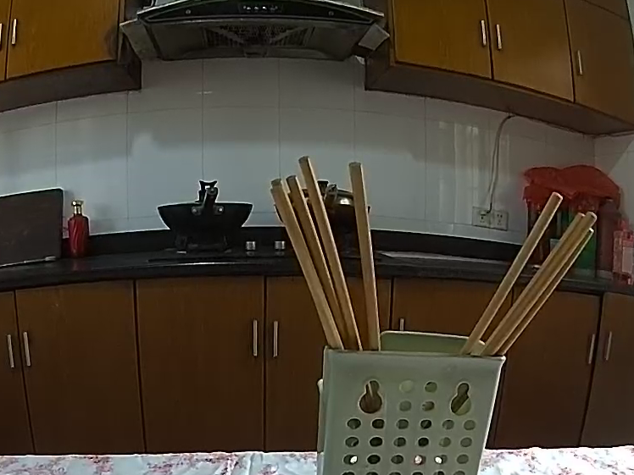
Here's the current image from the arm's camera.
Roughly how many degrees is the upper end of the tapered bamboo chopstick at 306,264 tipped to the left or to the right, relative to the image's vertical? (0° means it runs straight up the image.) left by 21°
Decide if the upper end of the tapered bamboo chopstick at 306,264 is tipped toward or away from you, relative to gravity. toward
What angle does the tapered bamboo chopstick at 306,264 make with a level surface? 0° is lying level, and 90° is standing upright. 61°
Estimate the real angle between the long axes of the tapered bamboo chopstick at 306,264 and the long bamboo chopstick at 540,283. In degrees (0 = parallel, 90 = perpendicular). 43°
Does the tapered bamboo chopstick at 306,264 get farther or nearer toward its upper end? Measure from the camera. nearer
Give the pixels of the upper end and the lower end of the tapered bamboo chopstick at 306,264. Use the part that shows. 273,180 and 337,349
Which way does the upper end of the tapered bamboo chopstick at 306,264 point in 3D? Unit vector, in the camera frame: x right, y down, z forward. [-0.30, -0.88, -0.36]
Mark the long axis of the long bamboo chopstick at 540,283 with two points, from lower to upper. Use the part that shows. 489,355 and 589,211
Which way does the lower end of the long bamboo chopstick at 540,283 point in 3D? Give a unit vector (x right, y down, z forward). [-0.42, 0.86, 0.29]
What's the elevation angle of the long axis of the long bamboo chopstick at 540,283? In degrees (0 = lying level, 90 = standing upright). 60°
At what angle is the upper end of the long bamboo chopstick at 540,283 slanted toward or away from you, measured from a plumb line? toward by 7°
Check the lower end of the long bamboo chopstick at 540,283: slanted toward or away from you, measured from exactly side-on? away
